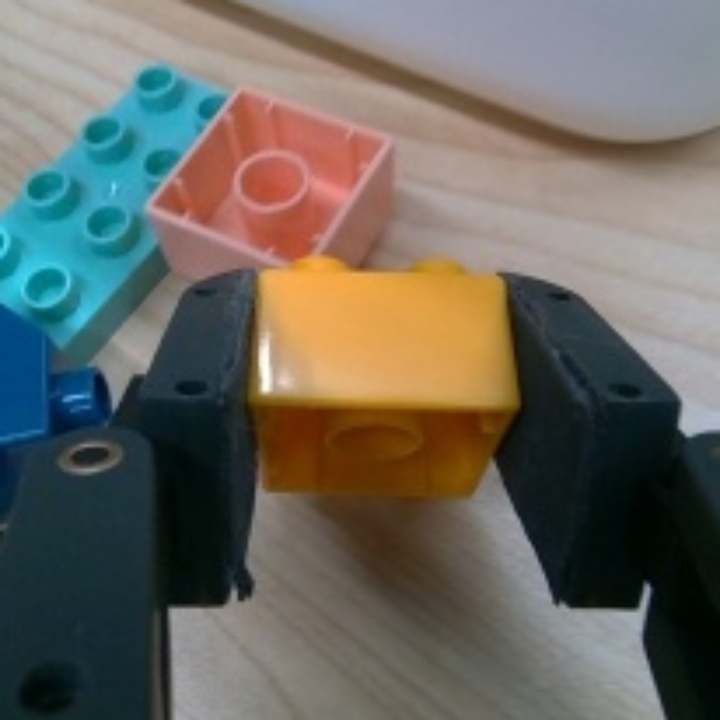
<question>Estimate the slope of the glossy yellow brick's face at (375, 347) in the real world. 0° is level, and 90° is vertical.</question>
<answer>9°</answer>
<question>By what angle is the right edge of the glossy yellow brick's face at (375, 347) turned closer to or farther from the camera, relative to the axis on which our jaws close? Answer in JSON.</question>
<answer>{"direction": "farther", "degrees": 3}</answer>
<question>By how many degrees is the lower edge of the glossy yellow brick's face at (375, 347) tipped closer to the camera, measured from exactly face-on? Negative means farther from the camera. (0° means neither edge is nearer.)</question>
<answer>31</answer>
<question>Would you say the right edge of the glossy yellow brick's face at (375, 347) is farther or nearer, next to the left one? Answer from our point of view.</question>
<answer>Farther</answer>
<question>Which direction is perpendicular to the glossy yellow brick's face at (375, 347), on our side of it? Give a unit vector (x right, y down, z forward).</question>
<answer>(0.11, -0.50, -0.86)</answer>
